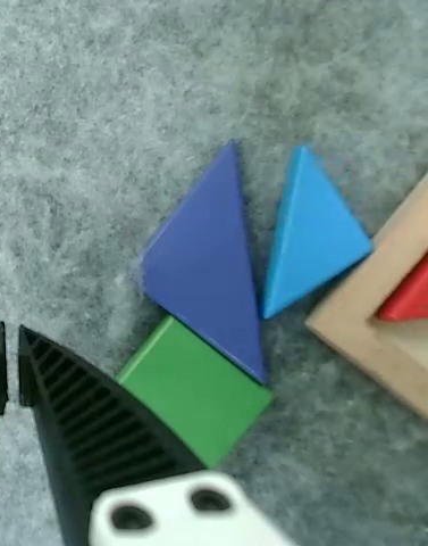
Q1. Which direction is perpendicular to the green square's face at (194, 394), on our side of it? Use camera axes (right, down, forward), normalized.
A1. (0.21, 0.00, -0.98)

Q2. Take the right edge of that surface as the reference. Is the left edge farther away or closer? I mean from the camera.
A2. closer

